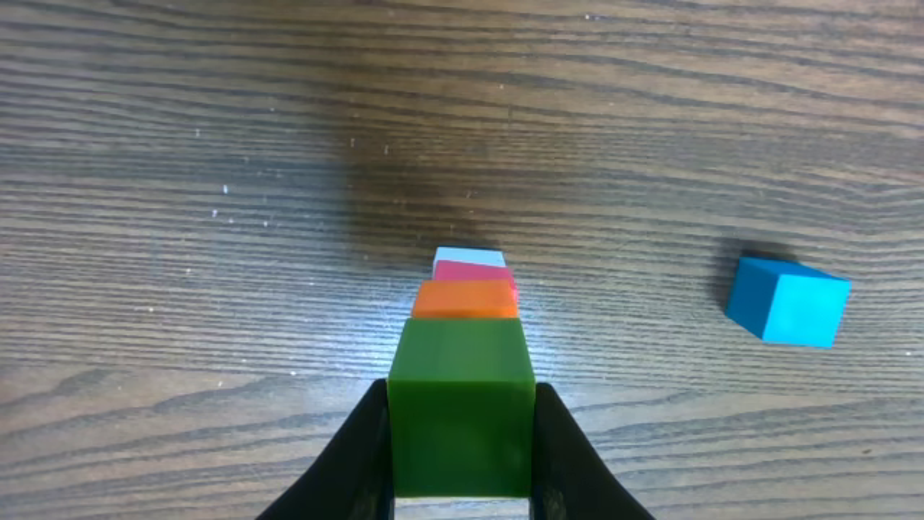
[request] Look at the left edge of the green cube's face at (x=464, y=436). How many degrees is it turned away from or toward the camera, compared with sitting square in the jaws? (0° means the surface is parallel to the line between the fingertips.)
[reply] 4° toward the camera
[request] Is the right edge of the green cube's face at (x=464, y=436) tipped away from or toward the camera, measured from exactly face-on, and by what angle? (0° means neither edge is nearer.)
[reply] 1° toward the camera
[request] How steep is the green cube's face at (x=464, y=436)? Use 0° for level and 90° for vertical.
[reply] 7°
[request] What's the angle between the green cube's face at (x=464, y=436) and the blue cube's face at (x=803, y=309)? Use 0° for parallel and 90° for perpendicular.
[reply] 7°
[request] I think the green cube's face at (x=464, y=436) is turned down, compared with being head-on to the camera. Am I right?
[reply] yes
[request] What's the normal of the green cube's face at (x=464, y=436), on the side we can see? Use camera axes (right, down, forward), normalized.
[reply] x=-0.02, y=0.10, z=-0.99
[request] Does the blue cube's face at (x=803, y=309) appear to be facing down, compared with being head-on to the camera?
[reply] yes
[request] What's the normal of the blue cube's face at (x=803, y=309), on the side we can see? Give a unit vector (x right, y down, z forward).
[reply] x=-0.04, y=0.21, z=-0.98
